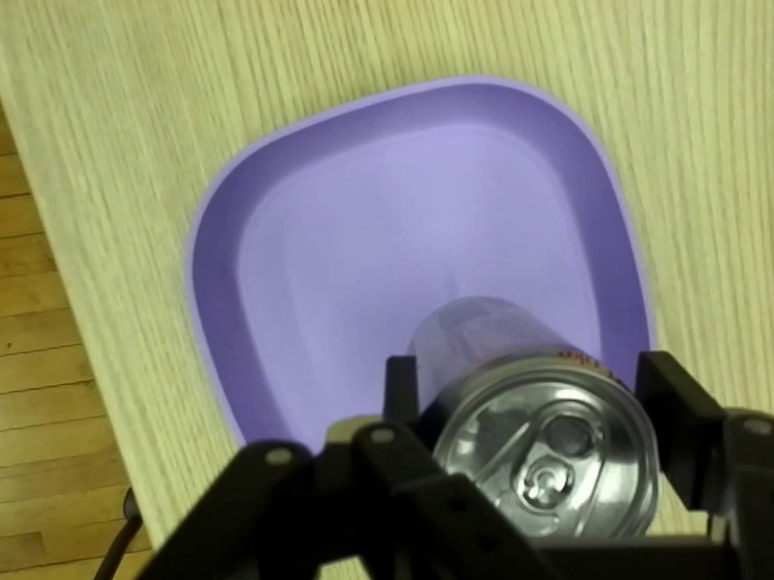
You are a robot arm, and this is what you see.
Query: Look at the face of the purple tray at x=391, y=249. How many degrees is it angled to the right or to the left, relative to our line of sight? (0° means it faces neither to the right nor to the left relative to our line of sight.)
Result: 0°
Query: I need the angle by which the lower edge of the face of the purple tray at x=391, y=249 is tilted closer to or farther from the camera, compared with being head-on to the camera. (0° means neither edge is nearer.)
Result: 2° farther
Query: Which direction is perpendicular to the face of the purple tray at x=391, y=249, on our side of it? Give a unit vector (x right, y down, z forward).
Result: [-0.01, 0.09, -1.00]
